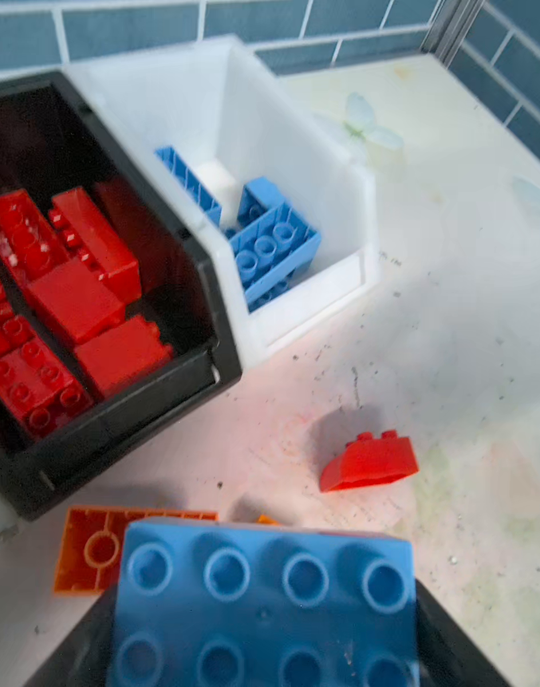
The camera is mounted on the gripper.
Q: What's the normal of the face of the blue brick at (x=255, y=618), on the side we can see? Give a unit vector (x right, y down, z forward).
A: [0.04, -0.35, -0.94]
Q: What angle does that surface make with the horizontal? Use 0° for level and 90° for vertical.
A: 15°
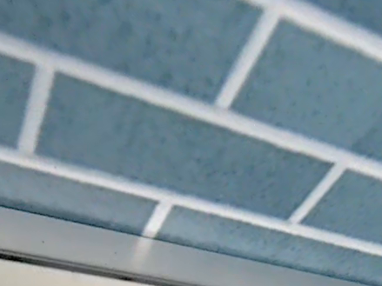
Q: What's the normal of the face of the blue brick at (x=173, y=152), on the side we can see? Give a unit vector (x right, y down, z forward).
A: [0.13, 0.70, -0.71]
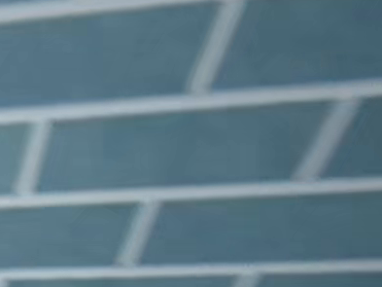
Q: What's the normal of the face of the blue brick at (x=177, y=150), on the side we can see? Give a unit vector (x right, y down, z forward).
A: [0.22, 0.42, -0.88]
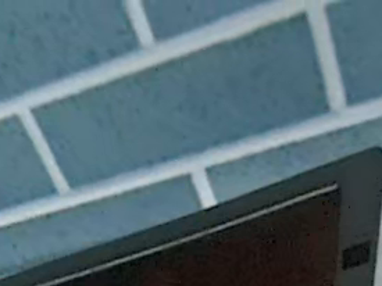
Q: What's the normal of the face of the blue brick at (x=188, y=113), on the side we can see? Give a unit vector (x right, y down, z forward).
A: [-0.21, 0.60, -0.77]
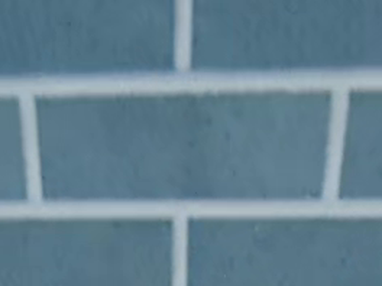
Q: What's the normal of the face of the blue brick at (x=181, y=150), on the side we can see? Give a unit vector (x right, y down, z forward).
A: [-0.09, 0.27, -0.96]
